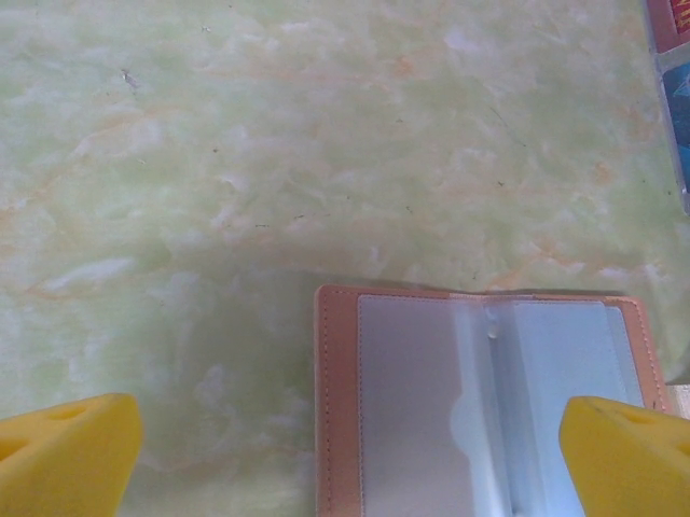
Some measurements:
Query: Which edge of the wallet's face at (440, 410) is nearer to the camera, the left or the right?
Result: the left edge
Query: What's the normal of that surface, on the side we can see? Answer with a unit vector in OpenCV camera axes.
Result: [0.19, -0.30, -0.94]
